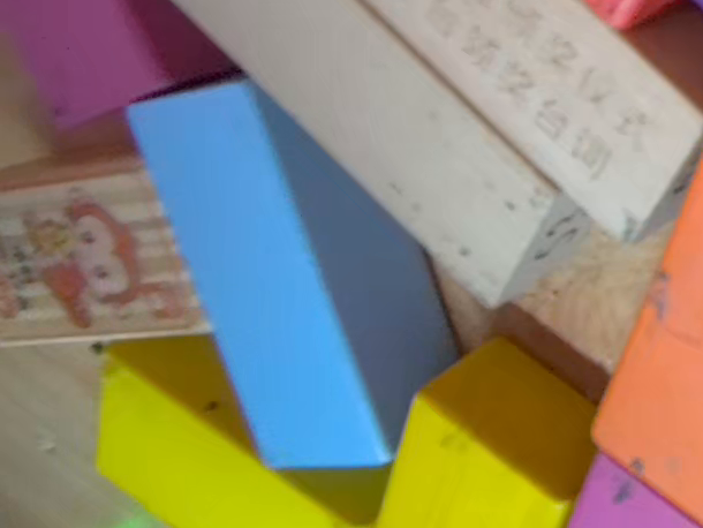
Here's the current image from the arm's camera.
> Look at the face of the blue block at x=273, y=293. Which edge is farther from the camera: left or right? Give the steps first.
Normal (right, down, forward): x=-0.75, y=0.42, z=-0.51
Result: left
